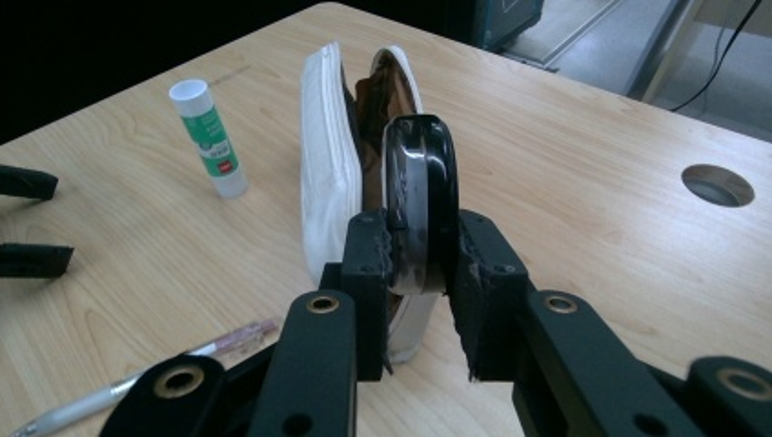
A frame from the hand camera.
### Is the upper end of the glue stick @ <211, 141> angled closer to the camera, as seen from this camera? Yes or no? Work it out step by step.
Ends: upper <183, 81>; lower <236, 196>
Axis, lower to upper (right, down, forward): x=-0.05, y=-0.67, z=-0.74
Result: yes

